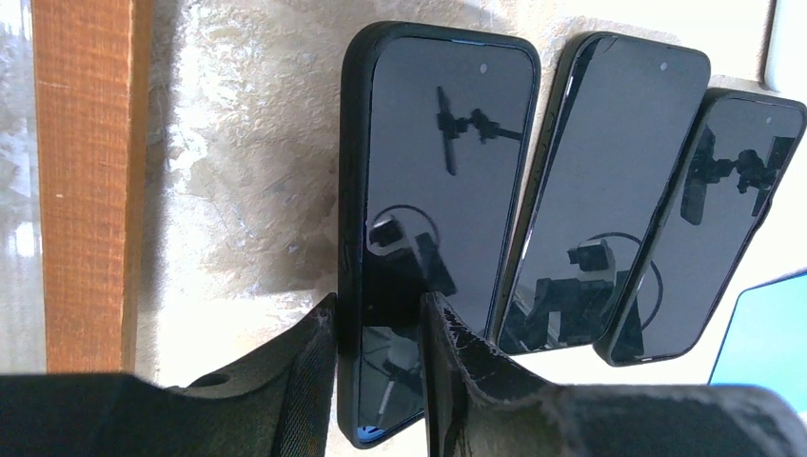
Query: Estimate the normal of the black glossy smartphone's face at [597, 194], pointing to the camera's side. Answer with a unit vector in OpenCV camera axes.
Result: (0.31, 0.41, -0.86)
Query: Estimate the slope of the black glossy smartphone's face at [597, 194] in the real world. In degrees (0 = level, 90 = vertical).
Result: 3°
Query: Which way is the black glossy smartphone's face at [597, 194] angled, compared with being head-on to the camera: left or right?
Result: Right
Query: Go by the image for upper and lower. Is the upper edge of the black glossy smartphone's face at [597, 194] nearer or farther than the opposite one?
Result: Nearer
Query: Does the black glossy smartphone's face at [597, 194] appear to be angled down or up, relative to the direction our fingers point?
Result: Up
